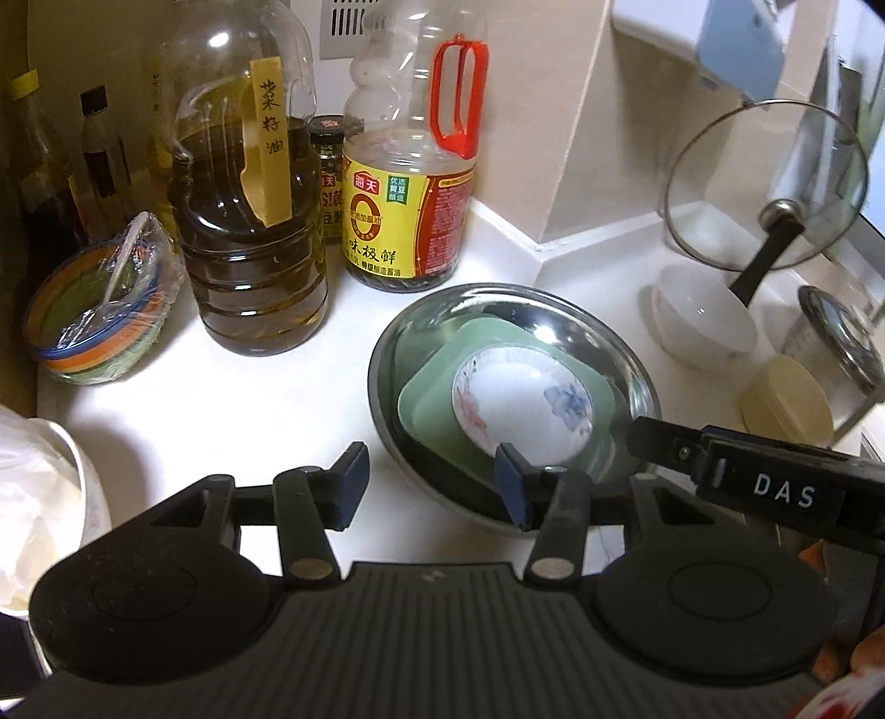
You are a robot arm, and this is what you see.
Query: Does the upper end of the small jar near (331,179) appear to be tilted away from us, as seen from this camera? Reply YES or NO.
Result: NO
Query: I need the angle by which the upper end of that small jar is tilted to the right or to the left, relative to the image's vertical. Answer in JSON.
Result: {"direction": "left", "degrees": 3}
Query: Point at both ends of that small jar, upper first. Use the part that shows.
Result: (328,114) and (335,244)
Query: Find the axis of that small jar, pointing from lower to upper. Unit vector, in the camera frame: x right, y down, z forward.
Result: x=0.08, y=-0.70, z=-0.71
